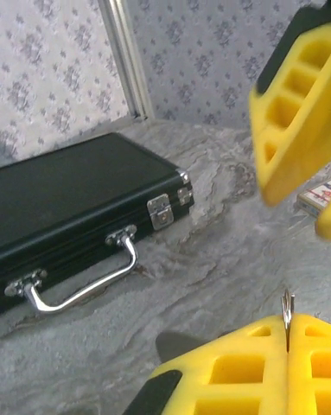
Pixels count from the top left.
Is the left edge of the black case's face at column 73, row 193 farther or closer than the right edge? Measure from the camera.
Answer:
Farther.
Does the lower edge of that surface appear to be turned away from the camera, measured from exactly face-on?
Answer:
No.
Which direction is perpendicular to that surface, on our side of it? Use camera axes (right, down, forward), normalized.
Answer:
x=-0.20, y=-0.81, z=-0.55
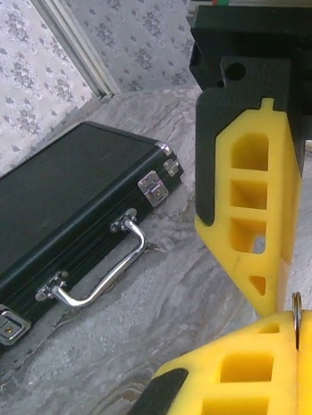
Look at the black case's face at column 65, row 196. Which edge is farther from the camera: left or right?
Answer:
Left.
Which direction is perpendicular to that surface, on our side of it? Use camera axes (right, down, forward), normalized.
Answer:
x=-0.44, y=-0.67, z=-0.59
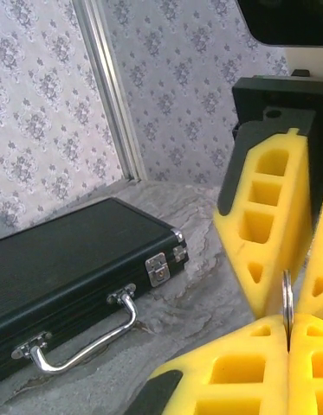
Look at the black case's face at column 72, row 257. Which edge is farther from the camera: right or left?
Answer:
Left.
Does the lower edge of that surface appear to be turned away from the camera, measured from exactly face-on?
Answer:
No.
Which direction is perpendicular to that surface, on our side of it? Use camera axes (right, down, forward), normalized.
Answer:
x=-0.20, y=-0.89, z=-0.42
